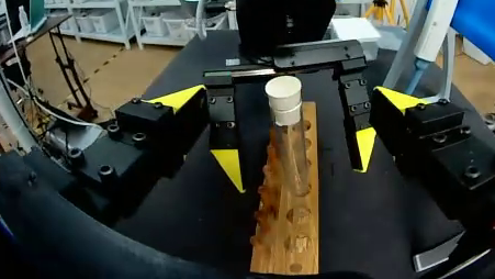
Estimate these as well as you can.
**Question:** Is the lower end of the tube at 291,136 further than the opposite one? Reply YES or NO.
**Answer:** YES

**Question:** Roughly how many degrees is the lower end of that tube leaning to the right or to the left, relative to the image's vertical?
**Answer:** Right by 9°.

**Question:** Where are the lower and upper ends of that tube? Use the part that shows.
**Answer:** 301,196 and 282,76

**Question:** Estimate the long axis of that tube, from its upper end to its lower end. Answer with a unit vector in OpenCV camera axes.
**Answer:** [0.20, 0.62, 0.76]

